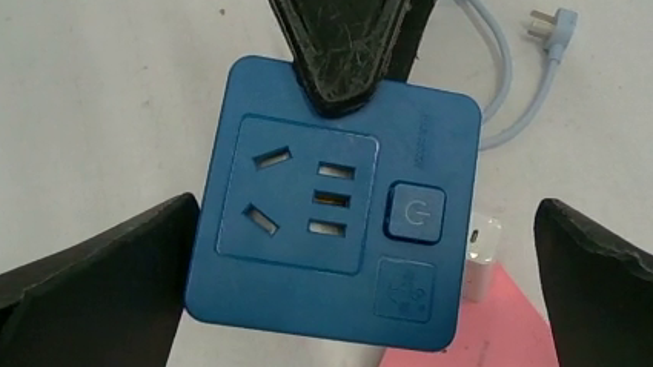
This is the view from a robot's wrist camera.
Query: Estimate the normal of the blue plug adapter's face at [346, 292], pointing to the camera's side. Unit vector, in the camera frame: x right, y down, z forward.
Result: (0.02, -0.14, -0.99)
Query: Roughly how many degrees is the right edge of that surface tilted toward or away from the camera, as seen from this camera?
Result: 3° away from the camera
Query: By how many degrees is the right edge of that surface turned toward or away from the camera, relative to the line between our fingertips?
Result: 7° away from the camera
